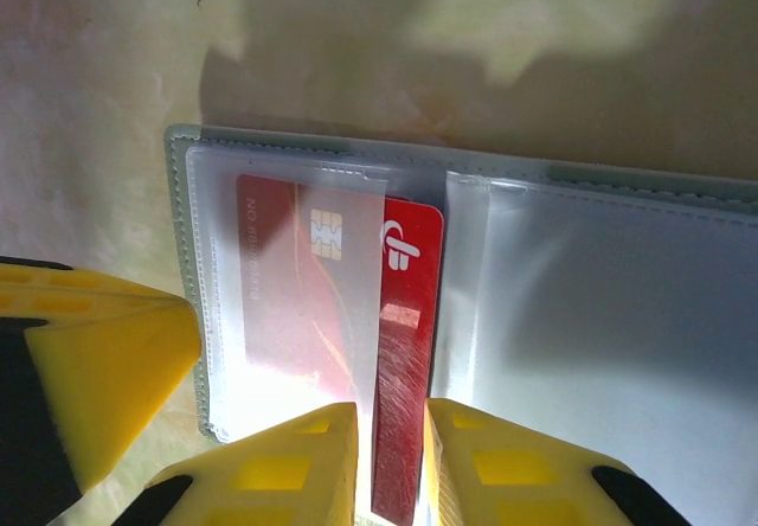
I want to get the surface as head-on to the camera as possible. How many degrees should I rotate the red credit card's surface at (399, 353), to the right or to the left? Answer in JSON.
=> {"turn": "right", "degrees": 31}
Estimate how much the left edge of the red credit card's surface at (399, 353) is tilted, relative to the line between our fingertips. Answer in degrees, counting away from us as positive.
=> 29
